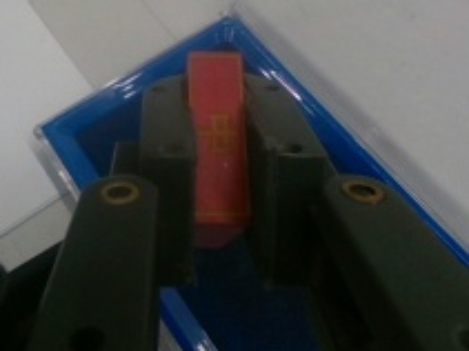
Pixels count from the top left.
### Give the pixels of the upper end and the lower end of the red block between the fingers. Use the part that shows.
<219, 51> and <222, 247>

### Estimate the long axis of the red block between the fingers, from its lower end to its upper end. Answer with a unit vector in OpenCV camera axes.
x=-0.02, y=-0.96, z=0.27

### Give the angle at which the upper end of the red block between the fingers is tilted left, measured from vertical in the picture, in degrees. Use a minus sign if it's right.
1

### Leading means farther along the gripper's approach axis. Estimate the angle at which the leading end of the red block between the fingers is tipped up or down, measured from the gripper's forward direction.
Up by 46°.

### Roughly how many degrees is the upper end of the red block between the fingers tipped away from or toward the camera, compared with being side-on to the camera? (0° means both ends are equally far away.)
Away by 20°.

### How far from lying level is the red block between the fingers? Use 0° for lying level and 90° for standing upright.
3°.

